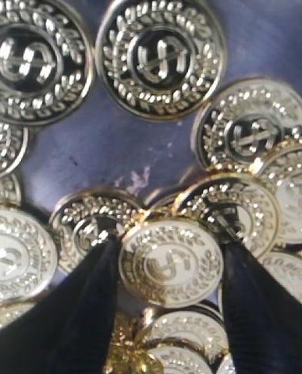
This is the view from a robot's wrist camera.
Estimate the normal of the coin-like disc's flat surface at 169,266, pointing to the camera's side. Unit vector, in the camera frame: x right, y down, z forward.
x=-0.07, y=0.30, z=-0.95
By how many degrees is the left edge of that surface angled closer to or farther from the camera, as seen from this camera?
1° farther from the camera
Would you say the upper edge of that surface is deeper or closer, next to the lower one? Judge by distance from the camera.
closer
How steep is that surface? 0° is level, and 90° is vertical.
7°
